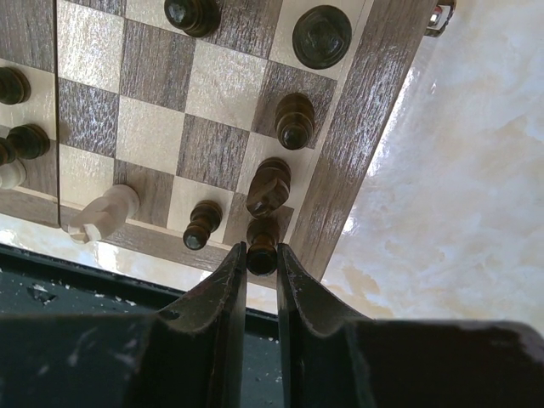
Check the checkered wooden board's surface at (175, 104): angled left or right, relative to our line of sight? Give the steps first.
Normal (right, down, forward): x=-0.07, y=0.42, z=-0.90
Result: left
